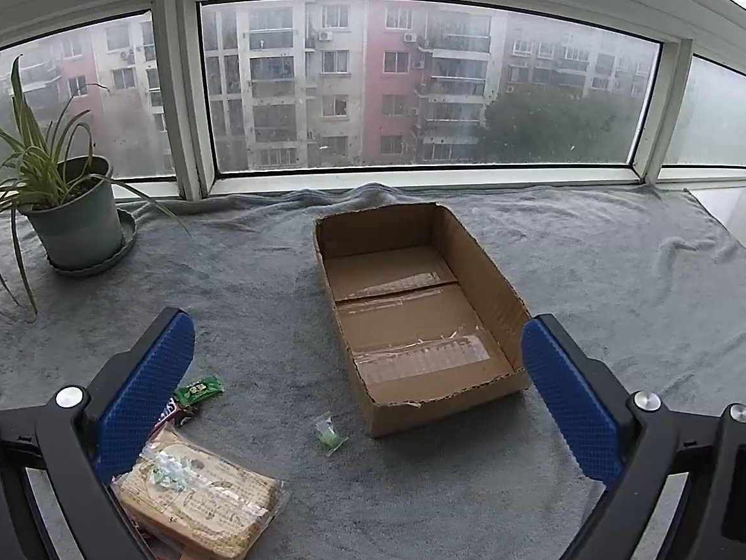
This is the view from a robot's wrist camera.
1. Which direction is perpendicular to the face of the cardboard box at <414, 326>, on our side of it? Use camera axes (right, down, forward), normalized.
[0.05, -0.72, -0.69]
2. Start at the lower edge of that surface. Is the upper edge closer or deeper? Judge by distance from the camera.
Deeper.
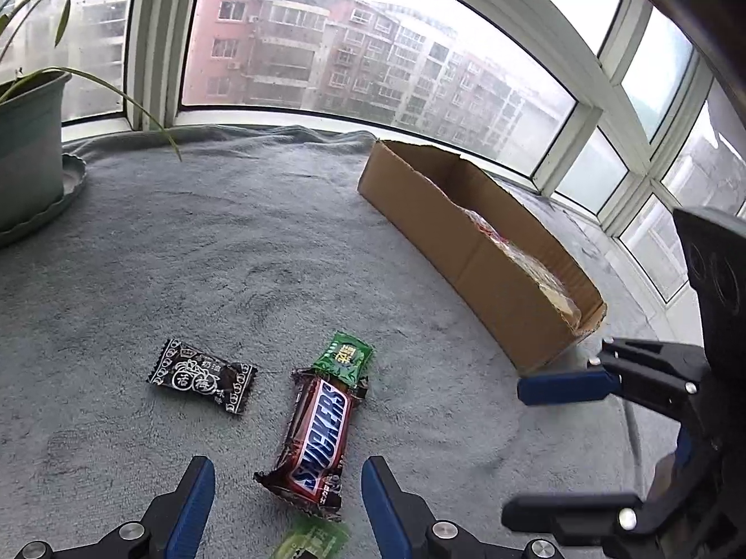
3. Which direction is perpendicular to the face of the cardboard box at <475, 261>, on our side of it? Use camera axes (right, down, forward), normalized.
[-0.74, 0.24, -0.63]
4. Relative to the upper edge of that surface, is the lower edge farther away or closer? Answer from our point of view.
Farther away.
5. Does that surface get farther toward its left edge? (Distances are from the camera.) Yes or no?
Yes.
